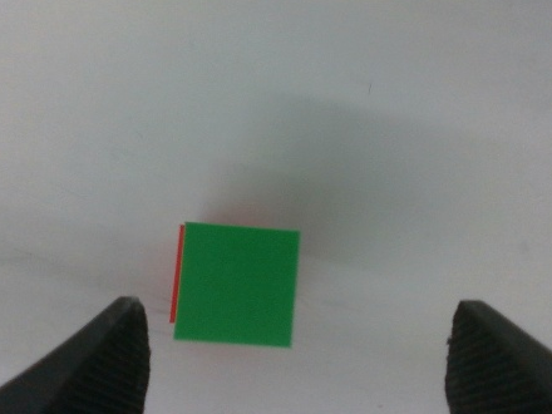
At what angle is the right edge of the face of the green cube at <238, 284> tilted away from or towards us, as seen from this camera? away from us by 2°
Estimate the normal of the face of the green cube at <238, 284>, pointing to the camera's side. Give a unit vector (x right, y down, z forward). x=0.09, y=-0.12, z=-0.99
